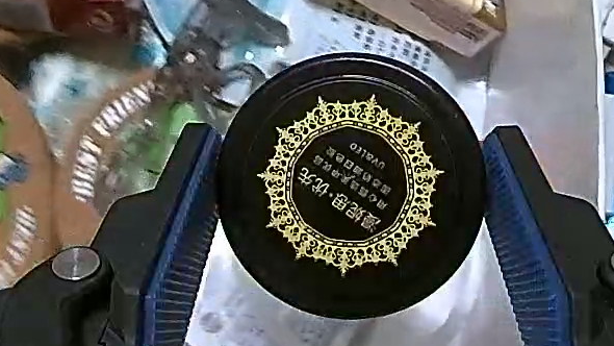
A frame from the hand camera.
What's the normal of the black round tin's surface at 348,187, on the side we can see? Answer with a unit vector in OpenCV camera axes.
[-0.19, 0.03, -0.98]
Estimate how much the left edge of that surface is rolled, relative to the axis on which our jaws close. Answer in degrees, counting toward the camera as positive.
-7
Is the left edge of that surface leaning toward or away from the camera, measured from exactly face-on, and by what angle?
away from the camera by 7°
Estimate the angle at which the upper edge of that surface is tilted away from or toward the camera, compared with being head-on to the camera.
toward the camera by 3°
